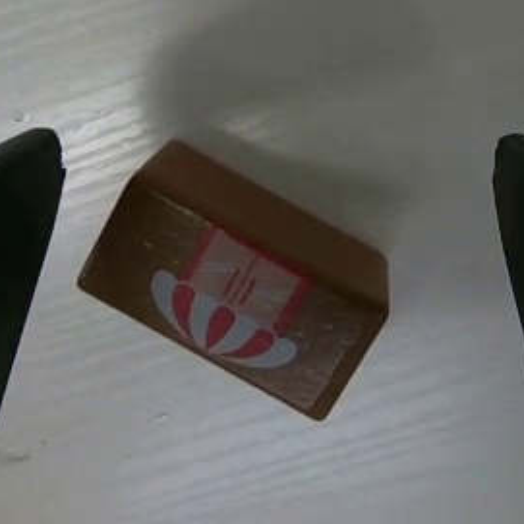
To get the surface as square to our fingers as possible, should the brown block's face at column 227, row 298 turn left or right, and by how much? Turn it right by 6°.
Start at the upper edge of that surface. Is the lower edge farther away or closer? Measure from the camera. Farther away.
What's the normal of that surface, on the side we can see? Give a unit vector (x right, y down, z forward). [-0.14, 0.36, -0.92]
